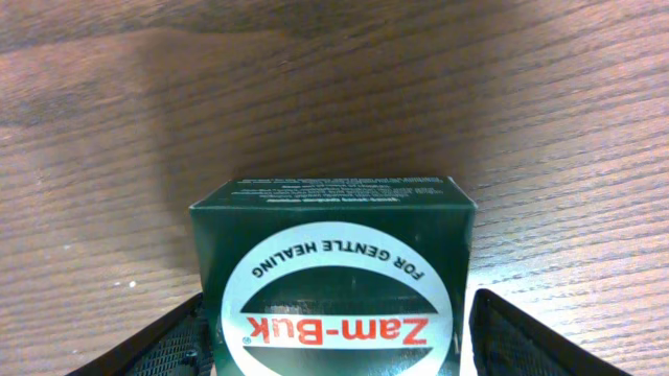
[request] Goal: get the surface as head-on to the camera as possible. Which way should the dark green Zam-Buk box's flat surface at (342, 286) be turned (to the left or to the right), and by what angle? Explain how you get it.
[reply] Normal (right, down, forward): (-0.06, 0.25, -0.97)
Result: turn it to the right by 3°
